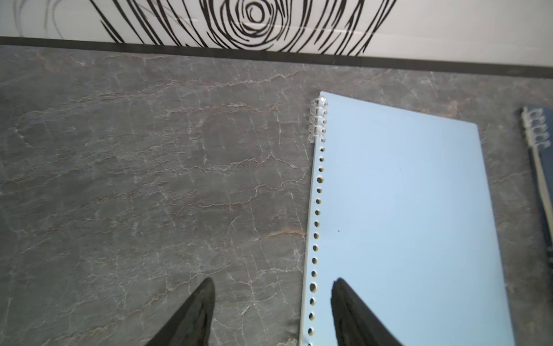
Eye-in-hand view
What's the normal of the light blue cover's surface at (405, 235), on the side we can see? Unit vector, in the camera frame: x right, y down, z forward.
[0.13, -0.26, -0.96]
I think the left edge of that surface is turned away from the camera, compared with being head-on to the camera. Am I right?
no
